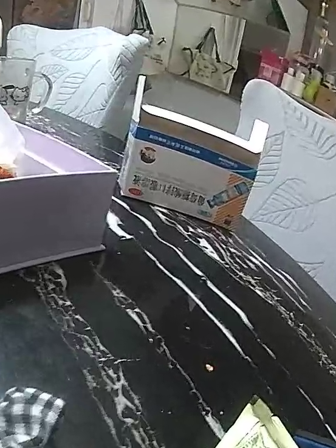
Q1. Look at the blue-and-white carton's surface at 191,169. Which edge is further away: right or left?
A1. Right.

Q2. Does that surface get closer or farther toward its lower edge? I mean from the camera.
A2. Farther.

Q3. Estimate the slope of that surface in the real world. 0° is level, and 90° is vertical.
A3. 88 degrees.

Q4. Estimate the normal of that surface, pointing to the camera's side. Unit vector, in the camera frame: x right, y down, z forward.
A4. (0.14, 0.41, -0.90)

